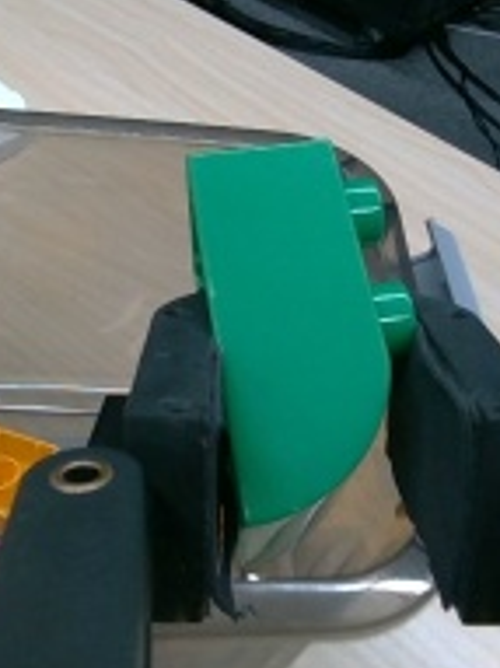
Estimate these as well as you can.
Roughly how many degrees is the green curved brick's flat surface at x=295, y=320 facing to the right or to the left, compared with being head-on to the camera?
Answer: right by 6°
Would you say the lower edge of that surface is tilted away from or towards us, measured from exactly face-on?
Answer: towards
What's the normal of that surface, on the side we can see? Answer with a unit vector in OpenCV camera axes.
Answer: x=0.05, y=-0.30, z=-0.95
